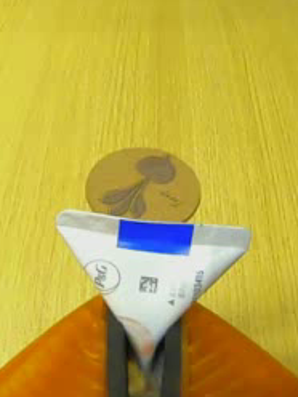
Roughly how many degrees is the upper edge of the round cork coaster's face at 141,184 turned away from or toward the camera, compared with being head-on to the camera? away by 37°
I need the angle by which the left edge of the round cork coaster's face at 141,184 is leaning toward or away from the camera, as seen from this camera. toward by 5°
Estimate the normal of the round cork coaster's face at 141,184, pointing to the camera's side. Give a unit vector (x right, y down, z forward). [0.08, -0.57, -0.82]
